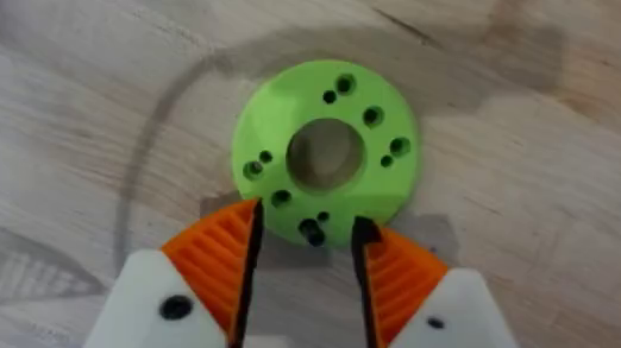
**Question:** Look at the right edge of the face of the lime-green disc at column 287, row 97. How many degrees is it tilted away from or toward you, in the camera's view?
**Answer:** 0 degrees

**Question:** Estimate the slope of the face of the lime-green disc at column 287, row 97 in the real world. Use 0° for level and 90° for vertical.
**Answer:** 2 degrees

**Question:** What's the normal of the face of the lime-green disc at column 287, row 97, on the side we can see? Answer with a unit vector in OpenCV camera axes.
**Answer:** x=0.05, y=0.18, z=-0.98

